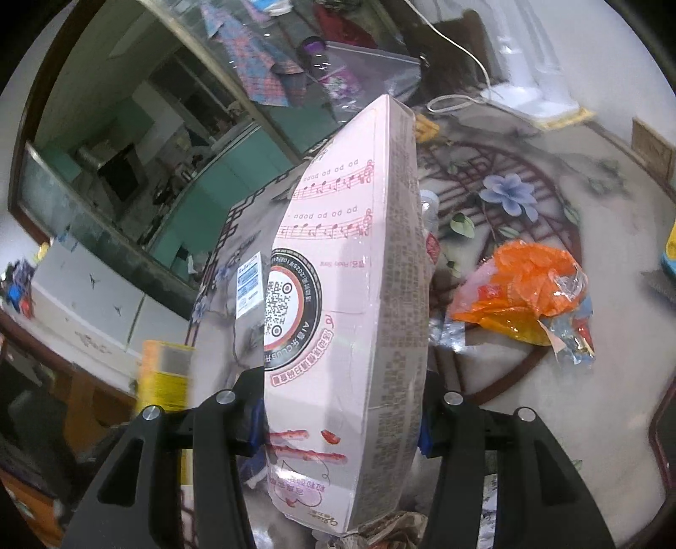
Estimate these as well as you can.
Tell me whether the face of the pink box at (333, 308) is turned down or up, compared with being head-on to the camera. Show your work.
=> Normal (right, down, forward): [-0.48, -0.30, -0.82]
Result: Up.
